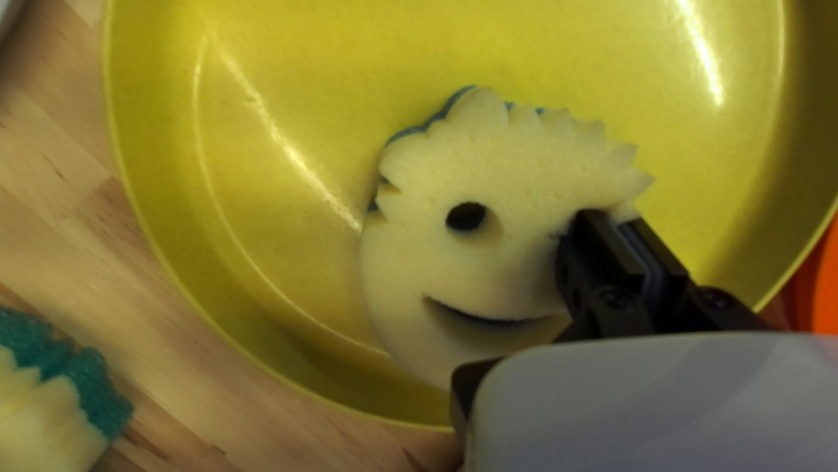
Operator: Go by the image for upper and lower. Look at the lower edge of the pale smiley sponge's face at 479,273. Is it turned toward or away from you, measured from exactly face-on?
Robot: Away
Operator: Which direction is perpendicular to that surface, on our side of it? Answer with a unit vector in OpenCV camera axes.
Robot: x=-0.06, y=0.37, z=-0.93
